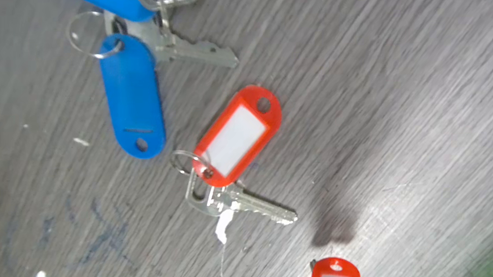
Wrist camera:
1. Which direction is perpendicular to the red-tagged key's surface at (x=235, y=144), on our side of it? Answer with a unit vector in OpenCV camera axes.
[-0.31, 0.21, -0.93]
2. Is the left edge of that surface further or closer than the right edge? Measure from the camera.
further
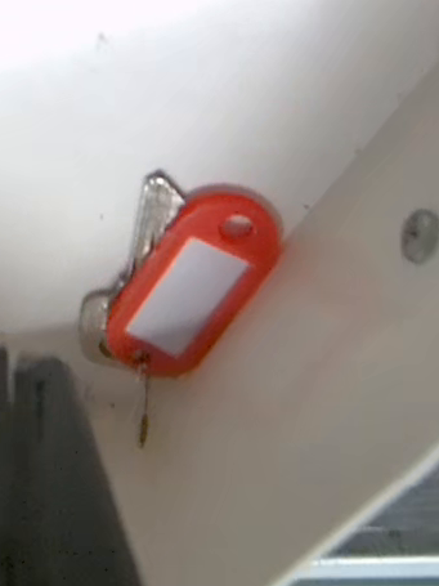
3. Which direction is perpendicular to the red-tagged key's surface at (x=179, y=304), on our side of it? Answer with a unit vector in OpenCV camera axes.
[0.02, 0.75, -0.66]
